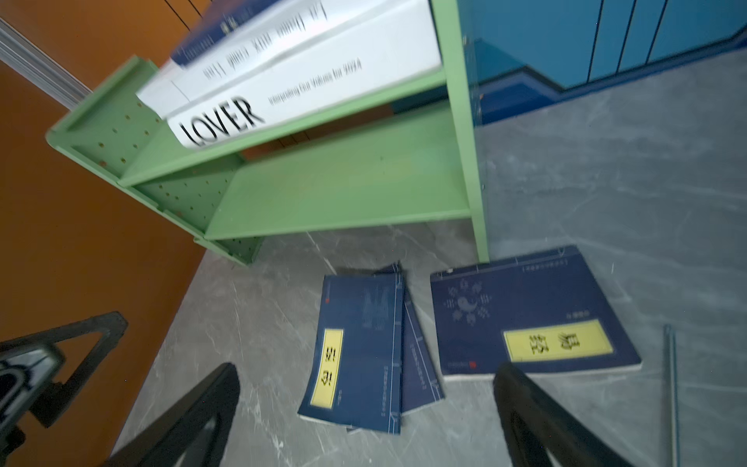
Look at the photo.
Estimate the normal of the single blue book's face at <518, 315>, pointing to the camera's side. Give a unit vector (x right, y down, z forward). [-0.40, -0.59, -0.70]
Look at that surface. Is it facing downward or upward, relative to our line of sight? upward
